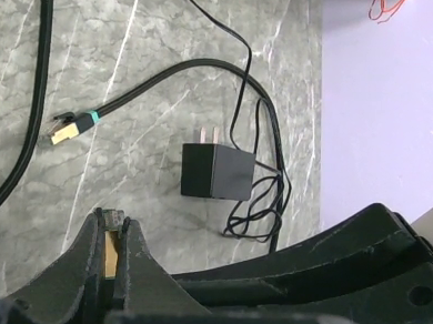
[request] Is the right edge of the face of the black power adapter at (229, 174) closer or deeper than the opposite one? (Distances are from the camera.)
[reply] deeper
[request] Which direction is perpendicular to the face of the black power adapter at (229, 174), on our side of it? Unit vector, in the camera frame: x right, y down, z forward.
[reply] [0.85, 0.07, -0.52]
